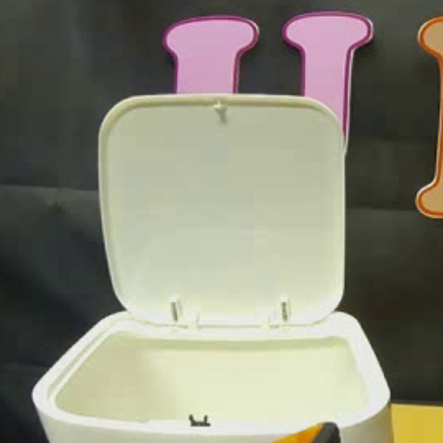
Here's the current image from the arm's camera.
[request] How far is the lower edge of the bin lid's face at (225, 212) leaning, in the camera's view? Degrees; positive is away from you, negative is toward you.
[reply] 13
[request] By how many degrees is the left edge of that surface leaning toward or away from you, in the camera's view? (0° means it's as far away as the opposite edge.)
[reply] 7° away from me
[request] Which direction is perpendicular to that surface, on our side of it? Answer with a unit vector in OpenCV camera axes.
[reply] (-0.12, 0.25, -0.96)
